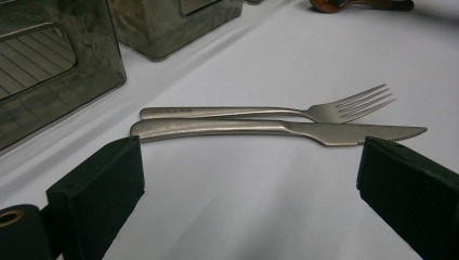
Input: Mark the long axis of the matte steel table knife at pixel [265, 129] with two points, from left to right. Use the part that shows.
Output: [130, 125] and [425, 134]
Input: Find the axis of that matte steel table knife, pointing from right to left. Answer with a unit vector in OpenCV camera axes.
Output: x=-1.00, y=-0.03, z=-0.09
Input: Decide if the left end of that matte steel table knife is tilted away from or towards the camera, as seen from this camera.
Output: Towards the camera.
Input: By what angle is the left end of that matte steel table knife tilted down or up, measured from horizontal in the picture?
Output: Up by 2 degrees.
